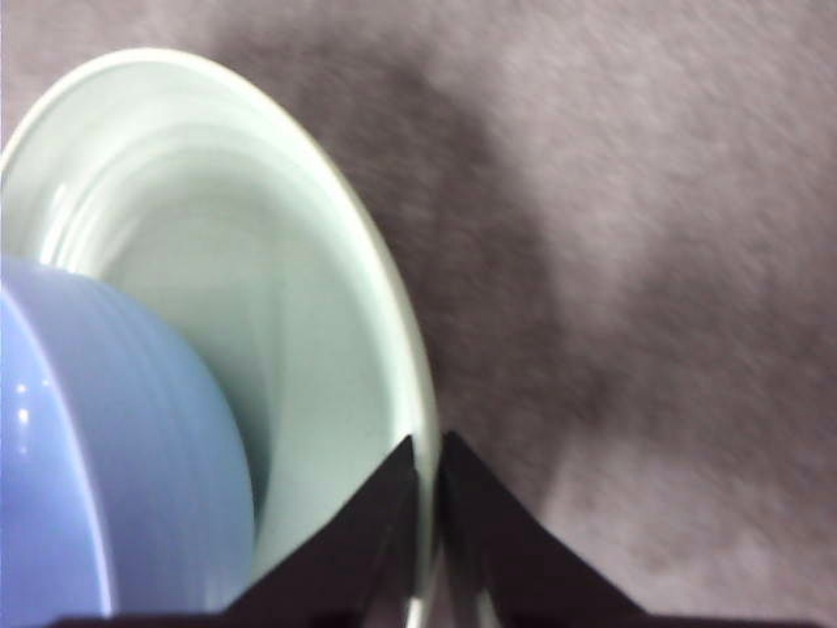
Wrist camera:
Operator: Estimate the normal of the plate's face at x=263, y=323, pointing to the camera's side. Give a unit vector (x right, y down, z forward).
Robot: [-0.47, 0.07, -0.88]
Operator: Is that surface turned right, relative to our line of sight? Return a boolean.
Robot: False
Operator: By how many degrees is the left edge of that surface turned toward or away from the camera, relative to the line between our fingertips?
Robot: 28° away.
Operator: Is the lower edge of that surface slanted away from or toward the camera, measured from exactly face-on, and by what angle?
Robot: 6° away.
